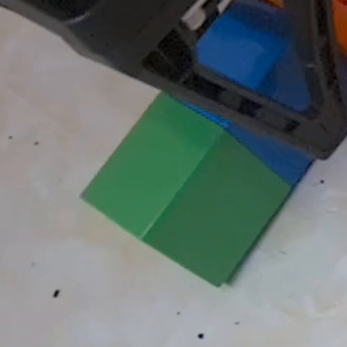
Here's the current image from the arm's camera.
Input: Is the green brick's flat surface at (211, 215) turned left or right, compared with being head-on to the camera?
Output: right
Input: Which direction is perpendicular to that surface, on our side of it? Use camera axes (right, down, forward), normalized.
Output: (0.38, 0.37, -0.85)
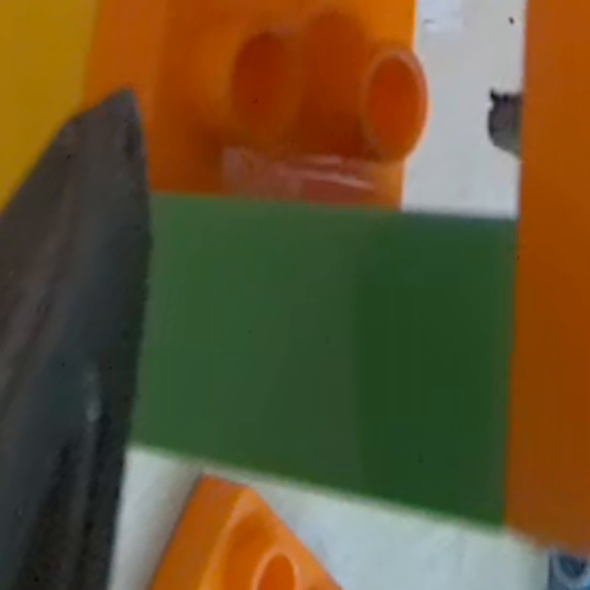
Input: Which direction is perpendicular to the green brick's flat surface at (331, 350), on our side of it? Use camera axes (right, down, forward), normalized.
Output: (-0.67, 0.03, -0.74)
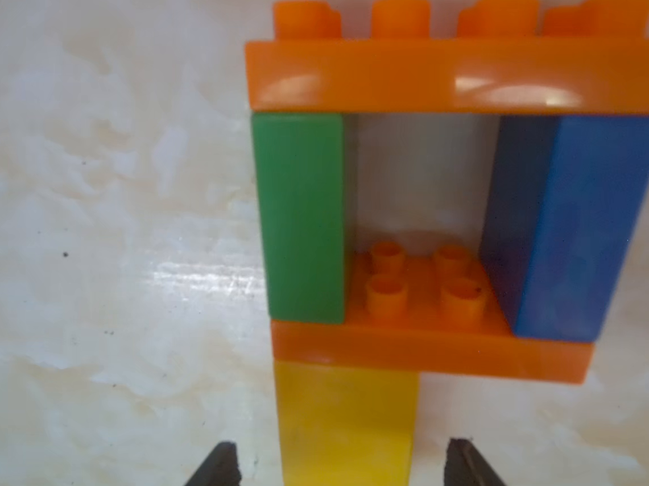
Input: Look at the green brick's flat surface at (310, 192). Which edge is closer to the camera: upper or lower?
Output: the upper edge
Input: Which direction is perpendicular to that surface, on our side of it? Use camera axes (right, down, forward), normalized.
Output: (-0.05, 0.45, -0.89)
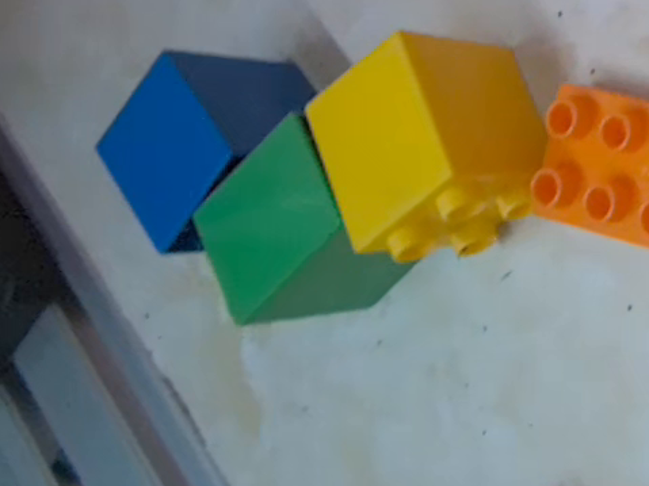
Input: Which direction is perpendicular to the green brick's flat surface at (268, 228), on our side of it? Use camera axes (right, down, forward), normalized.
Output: (-0.80, 0.03, -0.60)
